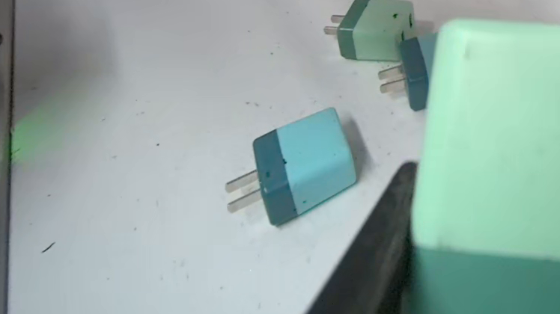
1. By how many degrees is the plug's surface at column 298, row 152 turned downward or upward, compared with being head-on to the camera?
43° upward
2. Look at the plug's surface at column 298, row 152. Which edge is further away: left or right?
The left edge
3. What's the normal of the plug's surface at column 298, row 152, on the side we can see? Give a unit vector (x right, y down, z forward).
(-0.24, -0.66, -0.71)
